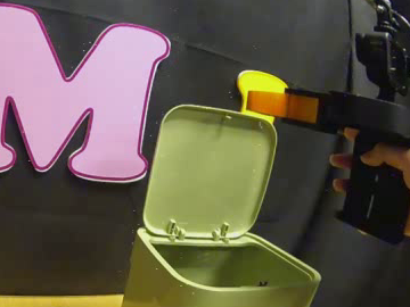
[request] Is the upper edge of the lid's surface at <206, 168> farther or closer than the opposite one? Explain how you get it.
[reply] Normal (right, down, forward): (0.49, 0.15, -0.86)
Result: Closer
